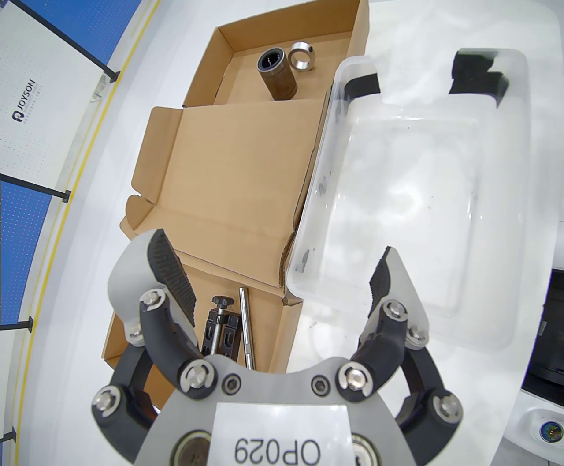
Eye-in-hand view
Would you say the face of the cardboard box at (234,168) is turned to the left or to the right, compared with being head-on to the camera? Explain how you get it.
Normal (right, down, forward): x=-0.36, y=-0.16, z=-0.92
Result: left
